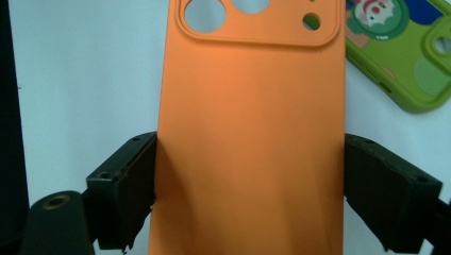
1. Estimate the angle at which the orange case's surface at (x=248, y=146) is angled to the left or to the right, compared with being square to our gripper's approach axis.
0°
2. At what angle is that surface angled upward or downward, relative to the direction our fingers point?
24° up
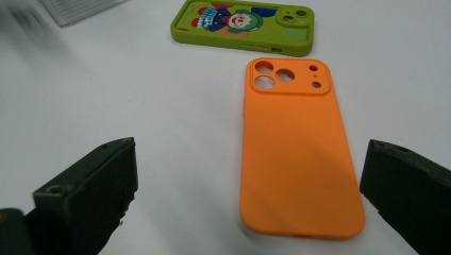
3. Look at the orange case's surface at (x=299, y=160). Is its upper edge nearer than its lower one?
nope
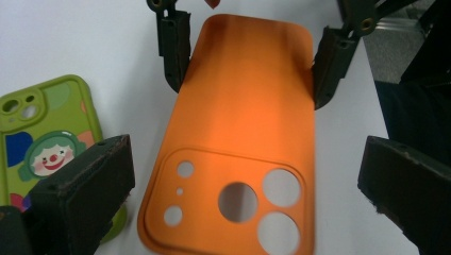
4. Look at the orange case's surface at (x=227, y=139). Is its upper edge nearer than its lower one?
nope
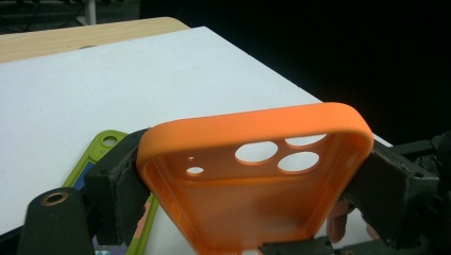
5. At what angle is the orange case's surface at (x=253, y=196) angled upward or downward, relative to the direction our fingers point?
26° down
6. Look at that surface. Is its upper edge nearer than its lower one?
yep
